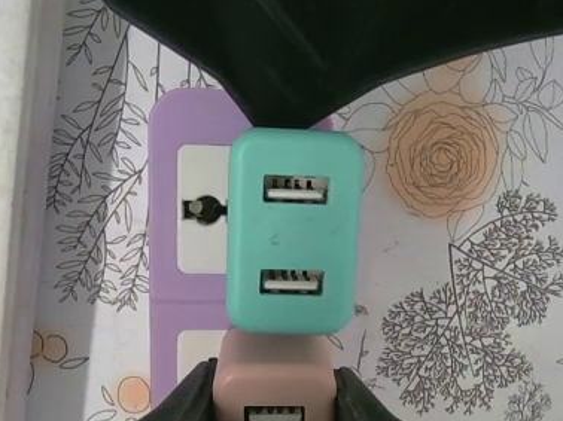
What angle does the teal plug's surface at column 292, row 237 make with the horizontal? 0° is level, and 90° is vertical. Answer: 4°.
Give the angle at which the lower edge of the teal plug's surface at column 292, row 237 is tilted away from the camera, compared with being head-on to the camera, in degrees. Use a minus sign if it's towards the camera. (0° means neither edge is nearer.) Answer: 7
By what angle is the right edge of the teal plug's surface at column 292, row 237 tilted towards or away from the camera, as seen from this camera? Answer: Away by 5°.
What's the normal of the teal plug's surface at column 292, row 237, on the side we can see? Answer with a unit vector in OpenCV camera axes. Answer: (0.07, 0.07, -0.99)
